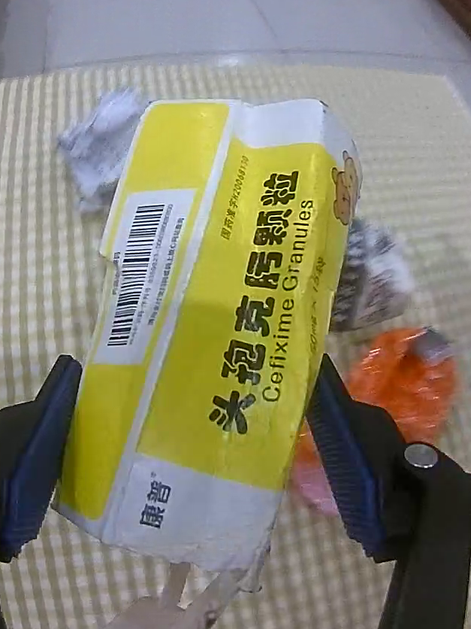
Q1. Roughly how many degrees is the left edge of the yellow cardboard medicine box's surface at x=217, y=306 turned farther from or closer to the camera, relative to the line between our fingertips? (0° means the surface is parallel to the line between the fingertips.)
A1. 8 deg farther

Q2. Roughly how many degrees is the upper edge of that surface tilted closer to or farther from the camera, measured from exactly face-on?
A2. 18 deg farther

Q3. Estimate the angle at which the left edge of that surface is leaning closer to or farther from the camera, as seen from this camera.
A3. 5 deg farther

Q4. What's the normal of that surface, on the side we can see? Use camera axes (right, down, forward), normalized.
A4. [-0.05, -0.29, -0.96]

